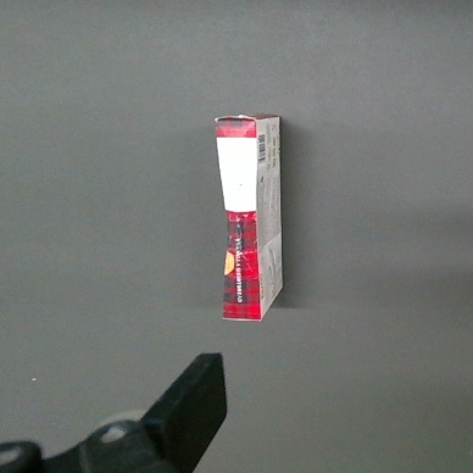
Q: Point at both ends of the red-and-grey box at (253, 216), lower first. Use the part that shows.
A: (254, 320) and (252, 114)
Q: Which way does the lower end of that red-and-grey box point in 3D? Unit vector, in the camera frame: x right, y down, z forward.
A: x=0.03, y=0.96, z=0.28
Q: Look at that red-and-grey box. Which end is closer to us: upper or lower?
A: Upper.
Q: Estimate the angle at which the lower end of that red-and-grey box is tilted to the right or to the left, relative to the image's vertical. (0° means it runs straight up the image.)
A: Right by 1°.
